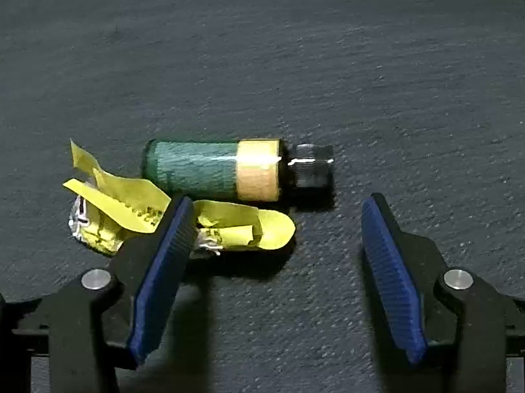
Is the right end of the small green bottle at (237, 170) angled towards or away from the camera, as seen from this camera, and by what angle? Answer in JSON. {"direction": "towards", "degrees": 6}
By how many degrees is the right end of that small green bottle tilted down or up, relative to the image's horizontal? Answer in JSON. {"direction": "down", "degrees": 1}
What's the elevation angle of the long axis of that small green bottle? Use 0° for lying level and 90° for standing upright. 4°
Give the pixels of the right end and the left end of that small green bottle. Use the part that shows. (333, 171) and (142, 166)
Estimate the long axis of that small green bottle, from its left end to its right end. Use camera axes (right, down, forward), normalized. x=1.00, y=0.02, z=-0.03
